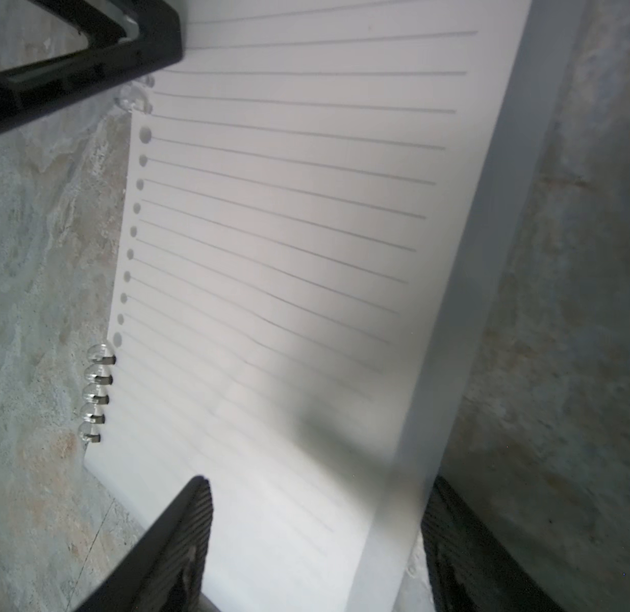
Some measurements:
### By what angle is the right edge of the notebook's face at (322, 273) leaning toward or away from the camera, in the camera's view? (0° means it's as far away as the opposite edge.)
Toward the camera by 28 deg

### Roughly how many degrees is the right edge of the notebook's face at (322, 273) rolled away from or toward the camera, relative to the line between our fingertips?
Toward the camera by 30 deg

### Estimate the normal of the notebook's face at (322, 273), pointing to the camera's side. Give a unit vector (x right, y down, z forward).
x=-0.49, y=0.07, z=-0.87

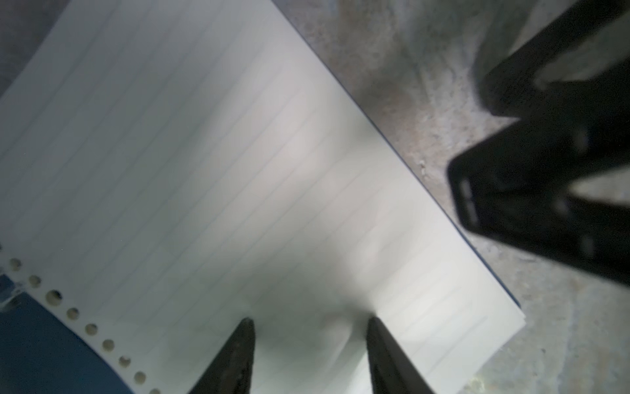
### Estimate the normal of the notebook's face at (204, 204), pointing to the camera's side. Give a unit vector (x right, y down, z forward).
x=0.01, y=0.17, z=-0.99

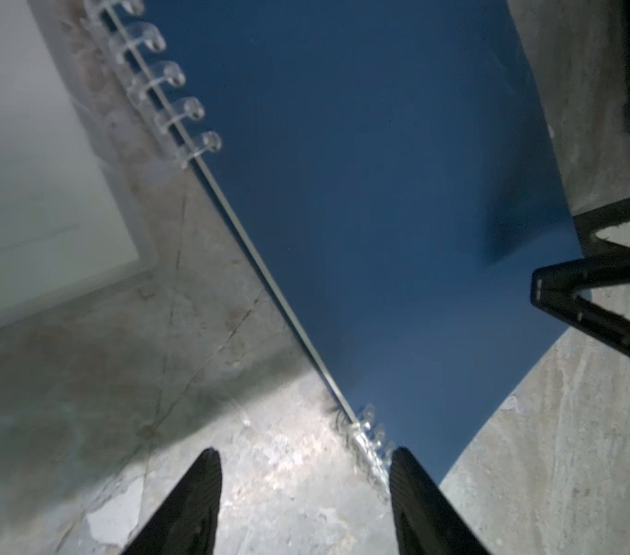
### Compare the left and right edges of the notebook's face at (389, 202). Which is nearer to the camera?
The left edge

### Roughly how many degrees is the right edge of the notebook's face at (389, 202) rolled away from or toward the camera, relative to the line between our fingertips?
Away from the camera by 21 deg

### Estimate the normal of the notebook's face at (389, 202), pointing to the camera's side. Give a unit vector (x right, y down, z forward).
x=0.38, y=0.09, z=-0.92

